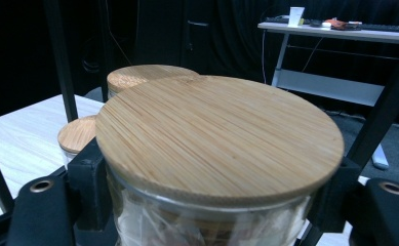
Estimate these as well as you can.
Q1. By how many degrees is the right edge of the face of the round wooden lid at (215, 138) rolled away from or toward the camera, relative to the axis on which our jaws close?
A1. 1° away from the camera.

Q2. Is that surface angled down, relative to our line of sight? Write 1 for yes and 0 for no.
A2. 0

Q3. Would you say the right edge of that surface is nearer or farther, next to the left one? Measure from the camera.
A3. Farther.

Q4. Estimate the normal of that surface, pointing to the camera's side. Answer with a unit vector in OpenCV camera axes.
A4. [0.07, -0.84, -0.54]

